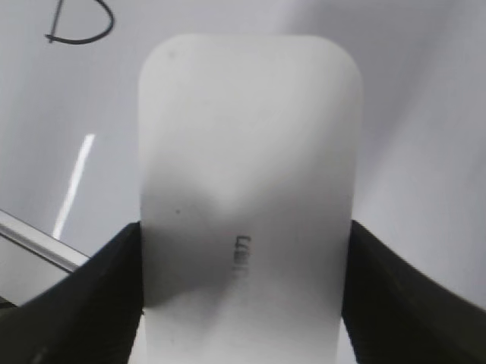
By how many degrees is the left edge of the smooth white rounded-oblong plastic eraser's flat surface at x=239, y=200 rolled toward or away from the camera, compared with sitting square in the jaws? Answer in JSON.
{"direction": "away", "degrees": 3}
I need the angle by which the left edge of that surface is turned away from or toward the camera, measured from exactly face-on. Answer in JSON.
{"direction": "away", "degrees": 2}
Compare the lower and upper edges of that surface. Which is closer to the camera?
upper
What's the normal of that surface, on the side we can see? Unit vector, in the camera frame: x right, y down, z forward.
x=-0.03, y=0.18, z=-0.98
